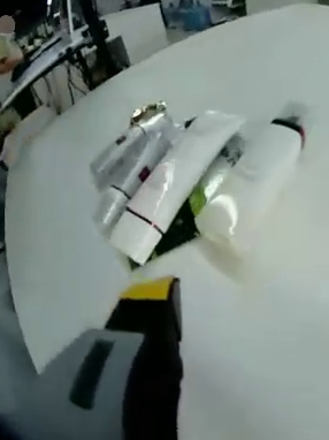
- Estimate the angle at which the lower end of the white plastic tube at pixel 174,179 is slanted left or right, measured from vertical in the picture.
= Left by 36°.
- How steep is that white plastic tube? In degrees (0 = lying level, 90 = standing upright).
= 2°.
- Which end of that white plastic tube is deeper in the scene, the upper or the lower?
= Upper.
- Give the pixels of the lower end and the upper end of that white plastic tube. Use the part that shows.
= 124,253 and 231,109
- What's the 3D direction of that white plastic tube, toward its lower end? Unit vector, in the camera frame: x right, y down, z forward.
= x=-0.55, y=0.80, z=-0.25
